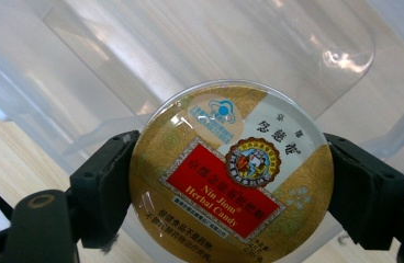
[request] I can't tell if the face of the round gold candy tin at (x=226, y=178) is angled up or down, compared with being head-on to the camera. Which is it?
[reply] down
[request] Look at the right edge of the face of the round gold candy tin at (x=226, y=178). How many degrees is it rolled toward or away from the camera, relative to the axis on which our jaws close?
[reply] toward by 2°
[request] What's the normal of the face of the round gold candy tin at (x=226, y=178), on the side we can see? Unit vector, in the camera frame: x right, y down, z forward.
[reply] x=-0.04, y=0.23, z=-0.97
